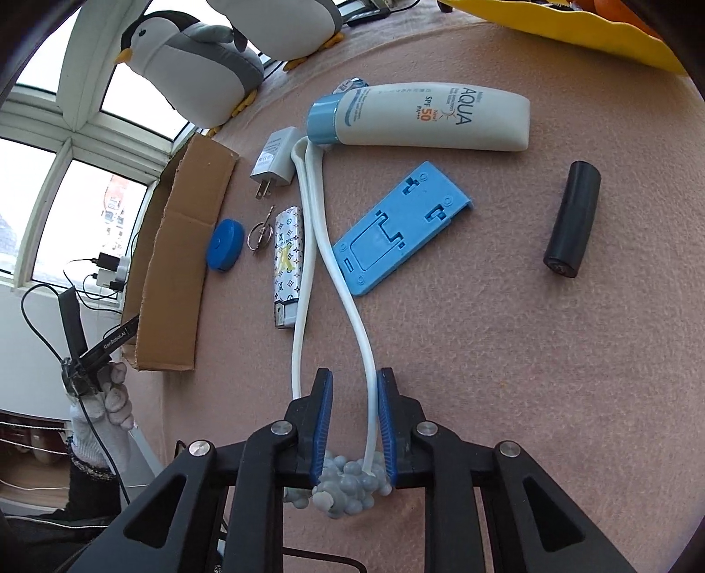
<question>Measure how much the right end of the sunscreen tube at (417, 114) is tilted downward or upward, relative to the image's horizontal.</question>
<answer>down by 1°</answer>
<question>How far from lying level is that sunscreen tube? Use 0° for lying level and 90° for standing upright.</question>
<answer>5°</answer>
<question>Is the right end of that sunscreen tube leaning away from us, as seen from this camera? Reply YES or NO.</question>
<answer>NO</answer>
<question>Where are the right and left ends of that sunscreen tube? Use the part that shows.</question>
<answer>(529, 127) and (305, 123)</answer>
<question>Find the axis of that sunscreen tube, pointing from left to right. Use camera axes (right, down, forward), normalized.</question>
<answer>x=0.81, y=0.27, z=-0.52</answer>
